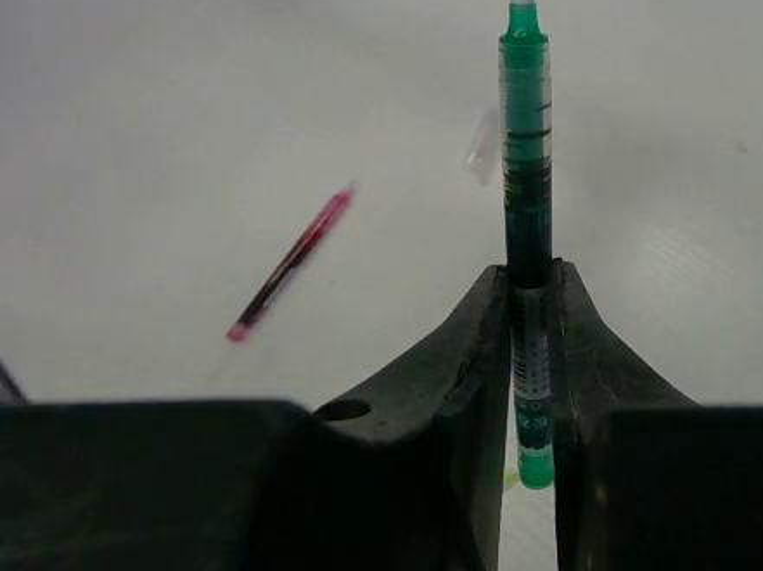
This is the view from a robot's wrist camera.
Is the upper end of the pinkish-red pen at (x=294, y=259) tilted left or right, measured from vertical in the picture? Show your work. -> Ends: upper (x=353, y=183); lower (x=231, y=340)
Result: right
